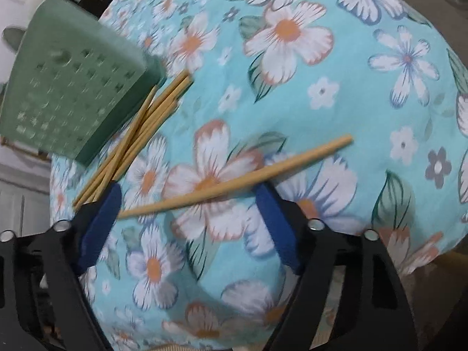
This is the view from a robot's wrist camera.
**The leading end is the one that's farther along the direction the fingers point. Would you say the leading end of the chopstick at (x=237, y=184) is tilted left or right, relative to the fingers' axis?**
left

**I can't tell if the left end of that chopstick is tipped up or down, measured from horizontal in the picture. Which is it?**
down

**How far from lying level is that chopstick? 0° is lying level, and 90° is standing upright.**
1°

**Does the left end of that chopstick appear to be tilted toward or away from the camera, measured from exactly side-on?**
away from the camera

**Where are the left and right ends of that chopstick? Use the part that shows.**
(x=117, y=216) and (x=352, y=136)

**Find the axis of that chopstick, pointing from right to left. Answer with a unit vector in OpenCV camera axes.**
(-0.84, 0.30, 0.46)

